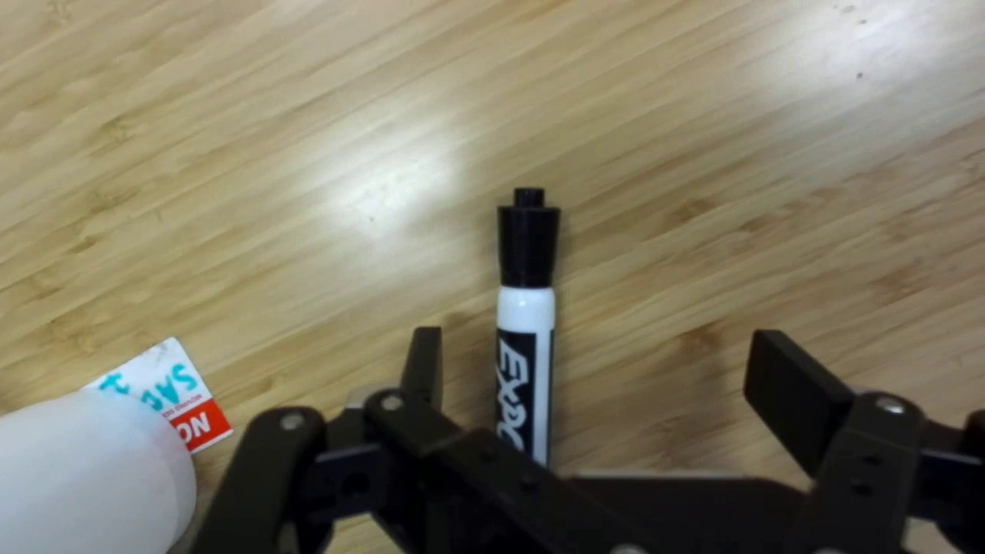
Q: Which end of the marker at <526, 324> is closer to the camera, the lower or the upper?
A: The upper end
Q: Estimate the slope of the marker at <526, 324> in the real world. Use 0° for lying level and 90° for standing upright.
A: 3°
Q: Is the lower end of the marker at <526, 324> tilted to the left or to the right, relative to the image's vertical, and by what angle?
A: 1° to the left
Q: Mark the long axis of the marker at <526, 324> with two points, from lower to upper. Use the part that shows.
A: <523, 465> and <529, 188>
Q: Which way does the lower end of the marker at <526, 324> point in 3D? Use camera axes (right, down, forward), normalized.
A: x=-0.01, y=0.99, z=0.11
